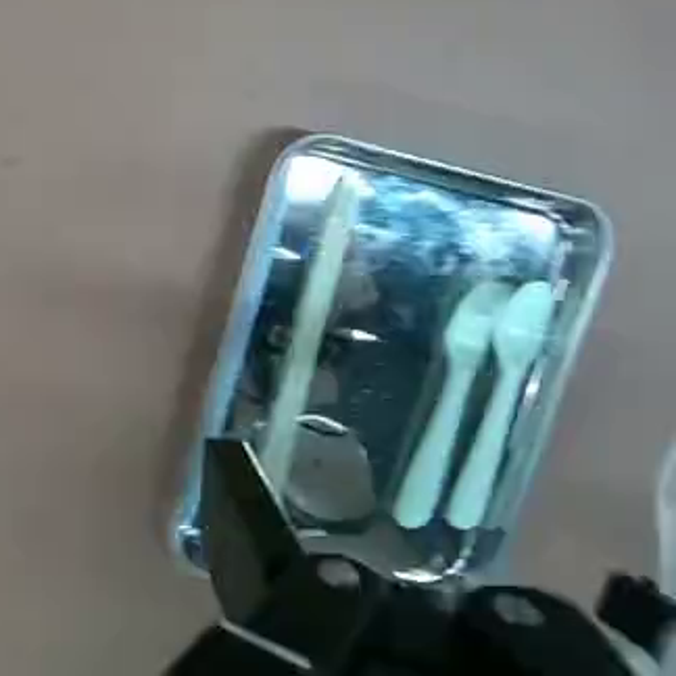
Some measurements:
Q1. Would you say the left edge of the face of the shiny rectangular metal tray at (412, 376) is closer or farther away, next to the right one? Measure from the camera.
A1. closer

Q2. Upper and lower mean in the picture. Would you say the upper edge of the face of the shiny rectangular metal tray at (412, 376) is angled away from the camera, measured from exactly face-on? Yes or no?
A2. no

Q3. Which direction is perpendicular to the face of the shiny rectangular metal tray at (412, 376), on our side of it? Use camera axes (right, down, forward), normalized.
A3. x=0.41, y=0.26, z=-0.87

